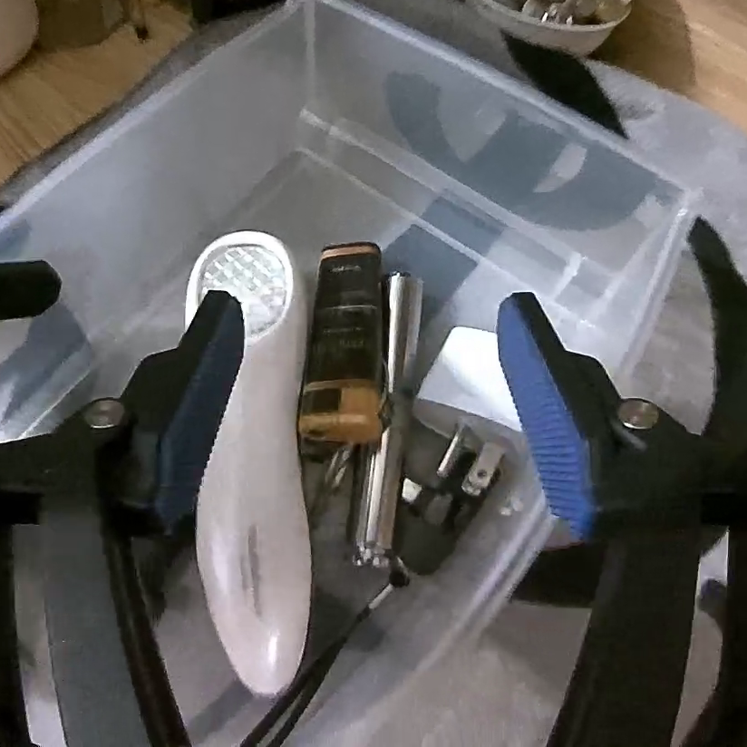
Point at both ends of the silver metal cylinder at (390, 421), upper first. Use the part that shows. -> (412, 275) and (365, 566)
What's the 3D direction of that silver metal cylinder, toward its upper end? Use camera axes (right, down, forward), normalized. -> x=0.16, y=-0.93, z=0.34
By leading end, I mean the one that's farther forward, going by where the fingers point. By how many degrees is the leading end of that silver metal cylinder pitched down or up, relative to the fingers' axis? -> 34° up.
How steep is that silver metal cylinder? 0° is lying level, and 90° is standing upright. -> 0°.
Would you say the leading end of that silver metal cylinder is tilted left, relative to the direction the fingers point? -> No.
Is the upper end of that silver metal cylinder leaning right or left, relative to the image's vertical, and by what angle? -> 9° right.
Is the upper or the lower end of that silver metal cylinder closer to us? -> Lower.
